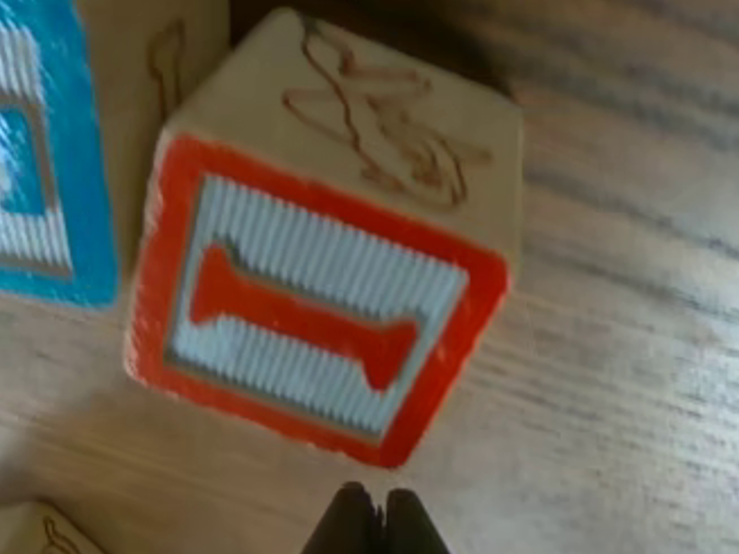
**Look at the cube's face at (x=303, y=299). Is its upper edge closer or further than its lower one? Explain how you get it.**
Normal (right, down, forward): (-0.16, 0.54, -0.83)
Result: closer

